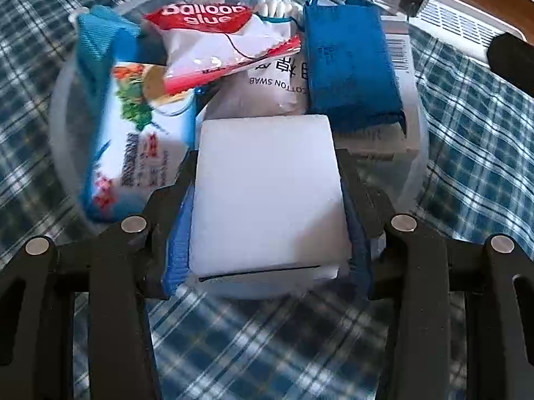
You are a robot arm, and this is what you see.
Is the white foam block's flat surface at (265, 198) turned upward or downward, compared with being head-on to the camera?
Upward
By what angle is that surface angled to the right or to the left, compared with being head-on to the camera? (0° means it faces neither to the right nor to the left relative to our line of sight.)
1° to the left
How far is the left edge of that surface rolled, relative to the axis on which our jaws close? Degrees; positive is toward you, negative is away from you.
-1
